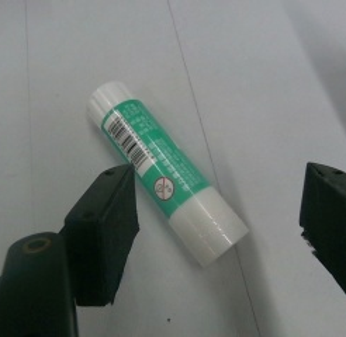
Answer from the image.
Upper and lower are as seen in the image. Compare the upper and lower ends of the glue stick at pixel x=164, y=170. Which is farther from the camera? the upper end
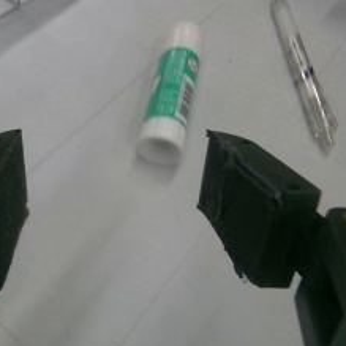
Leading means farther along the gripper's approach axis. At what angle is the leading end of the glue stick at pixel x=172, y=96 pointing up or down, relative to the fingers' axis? up by 48°
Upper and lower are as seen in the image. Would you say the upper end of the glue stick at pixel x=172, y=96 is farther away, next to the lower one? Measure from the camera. yes
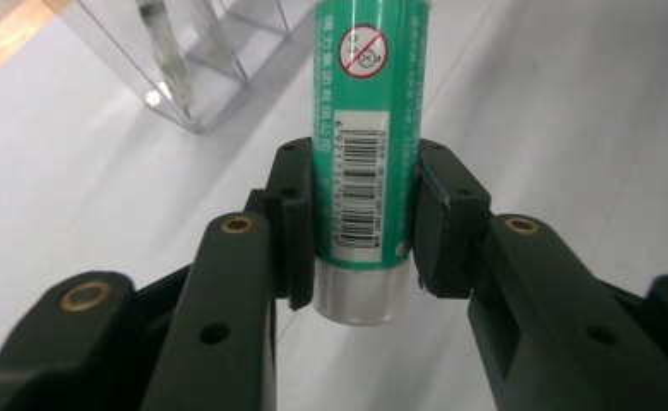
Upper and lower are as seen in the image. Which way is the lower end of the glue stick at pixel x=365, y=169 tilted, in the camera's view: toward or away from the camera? away from the camera
